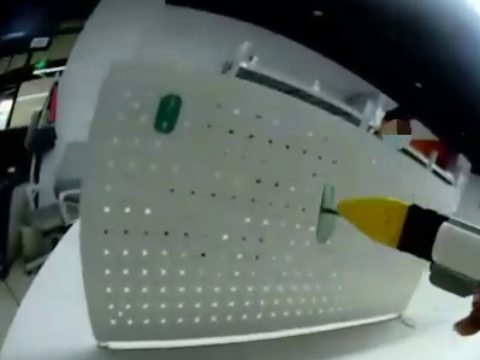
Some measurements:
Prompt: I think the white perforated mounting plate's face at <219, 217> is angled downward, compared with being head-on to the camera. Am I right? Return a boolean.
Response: true

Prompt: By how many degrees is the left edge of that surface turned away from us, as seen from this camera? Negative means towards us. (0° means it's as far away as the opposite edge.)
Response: -13

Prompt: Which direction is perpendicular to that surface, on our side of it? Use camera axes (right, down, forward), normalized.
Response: [0.28, 0.17, -0.95]

